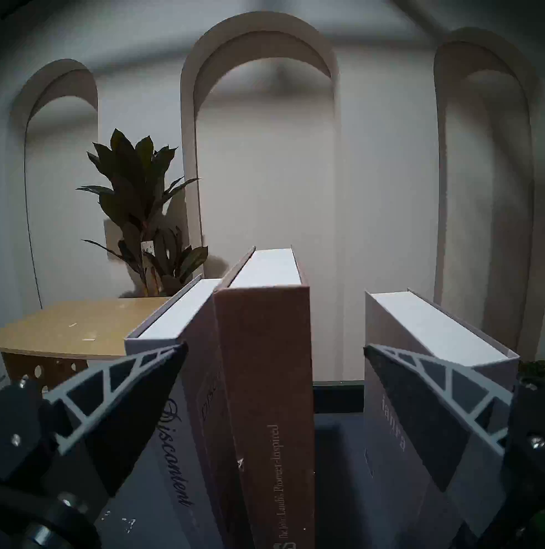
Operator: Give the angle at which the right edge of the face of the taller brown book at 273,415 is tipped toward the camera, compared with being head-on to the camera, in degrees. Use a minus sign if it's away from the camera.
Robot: 2
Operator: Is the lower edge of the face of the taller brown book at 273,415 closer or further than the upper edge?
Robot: Further.
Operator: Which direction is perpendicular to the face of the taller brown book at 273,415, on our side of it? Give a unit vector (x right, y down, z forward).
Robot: x=-0.04, y=0.21, z=-0.98
